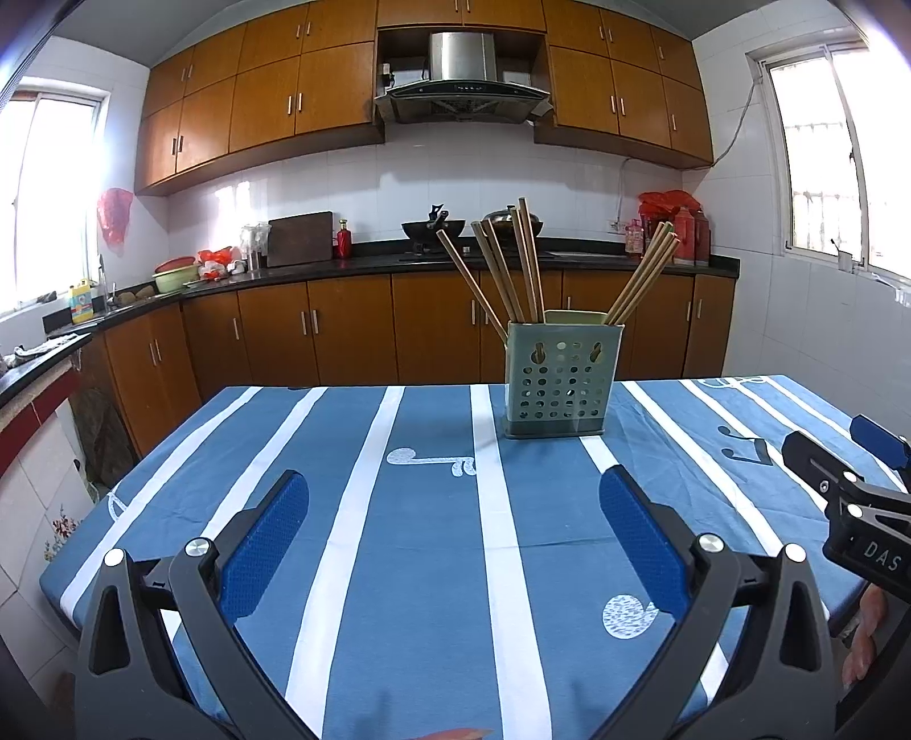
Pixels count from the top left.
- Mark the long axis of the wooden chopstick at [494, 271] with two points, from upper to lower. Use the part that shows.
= [474, 221] and [514, 321]
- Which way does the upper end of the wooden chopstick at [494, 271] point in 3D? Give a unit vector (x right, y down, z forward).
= x=-0.38, y=-0.65, z=-0.66
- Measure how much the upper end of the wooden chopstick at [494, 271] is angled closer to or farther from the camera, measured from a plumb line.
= 26 degrees closer
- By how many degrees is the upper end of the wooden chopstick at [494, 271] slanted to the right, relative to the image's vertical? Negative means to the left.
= -21
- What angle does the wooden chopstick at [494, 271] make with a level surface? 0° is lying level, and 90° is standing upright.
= 58 degrees
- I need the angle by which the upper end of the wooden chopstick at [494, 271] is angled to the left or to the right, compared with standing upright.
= 21 degrees left
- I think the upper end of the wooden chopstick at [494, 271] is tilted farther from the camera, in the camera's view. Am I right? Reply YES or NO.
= NO
